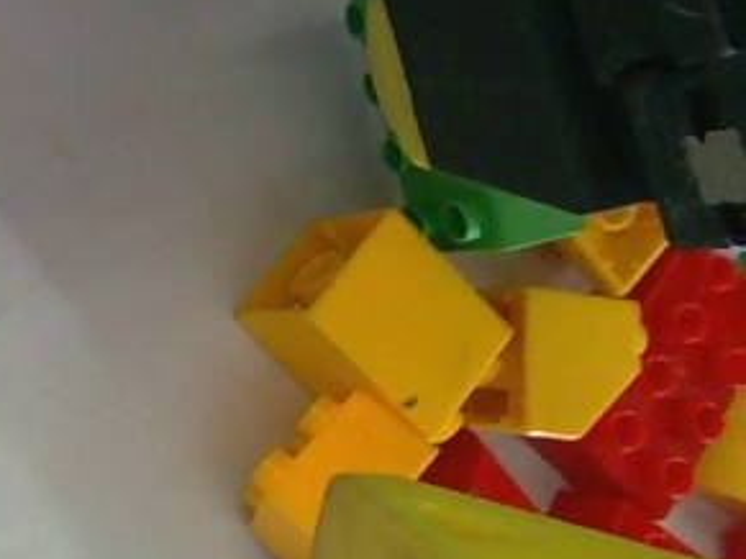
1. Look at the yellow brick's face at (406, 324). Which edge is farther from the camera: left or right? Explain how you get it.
Normal (right, down, forward): [0.56, -0.07, -0.83]
Result: The right edge.
